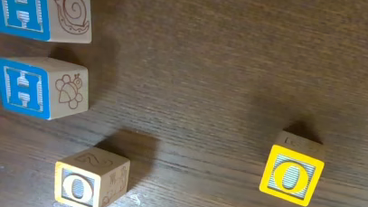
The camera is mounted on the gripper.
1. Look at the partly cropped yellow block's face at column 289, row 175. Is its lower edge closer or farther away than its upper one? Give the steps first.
Normal (right, down, forward): [-0.44, 0.17, -0.88]
Result: Farther away
